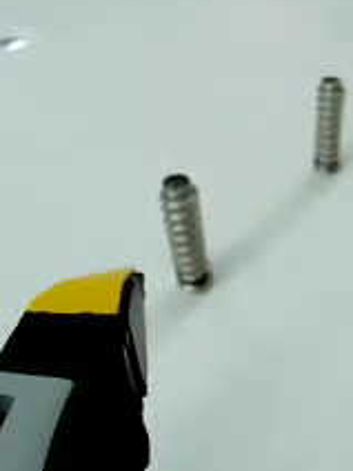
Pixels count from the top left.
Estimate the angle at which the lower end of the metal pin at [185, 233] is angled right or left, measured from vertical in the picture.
Right by 10 degrees

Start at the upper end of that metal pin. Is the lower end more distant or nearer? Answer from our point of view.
More distant

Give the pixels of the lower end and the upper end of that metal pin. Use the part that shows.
[196, 292] and [176, 174]

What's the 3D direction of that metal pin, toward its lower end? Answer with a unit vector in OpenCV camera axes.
[0.12, 0.72, 0.69]

